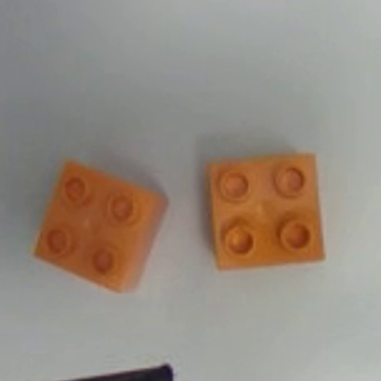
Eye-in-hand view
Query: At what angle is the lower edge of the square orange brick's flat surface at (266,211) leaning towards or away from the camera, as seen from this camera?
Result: Towards by 2 deg
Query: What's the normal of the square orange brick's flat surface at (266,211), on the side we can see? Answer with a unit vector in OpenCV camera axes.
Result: (-0.15, -0.08, -0.99)
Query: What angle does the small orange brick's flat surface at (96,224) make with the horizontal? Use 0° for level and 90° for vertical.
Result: 0 deg
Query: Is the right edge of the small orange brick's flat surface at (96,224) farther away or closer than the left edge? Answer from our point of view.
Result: Closer
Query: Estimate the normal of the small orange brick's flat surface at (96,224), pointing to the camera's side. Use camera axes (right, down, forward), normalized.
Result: (-0.16, -0.10, -0.98)
